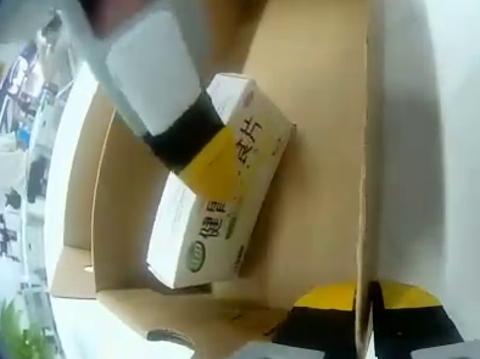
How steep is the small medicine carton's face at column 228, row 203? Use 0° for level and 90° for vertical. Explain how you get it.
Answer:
Normal (right, down, forward): x=0.73, y=0.32, z=-0.60
Up: x=-0.59, y=-0.20, z=-0.78
Result: 88°
